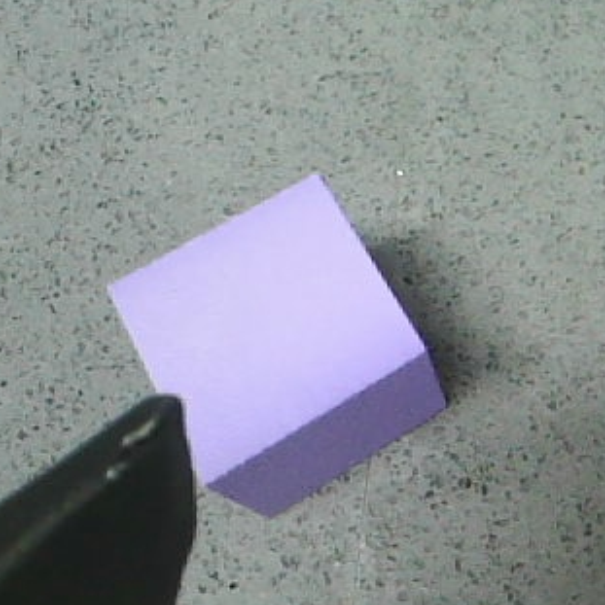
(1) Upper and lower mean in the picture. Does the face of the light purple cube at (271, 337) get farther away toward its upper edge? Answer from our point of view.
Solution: yes
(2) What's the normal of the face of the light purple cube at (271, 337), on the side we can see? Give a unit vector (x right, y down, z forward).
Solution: (-0.21, -0.32, -0.93)
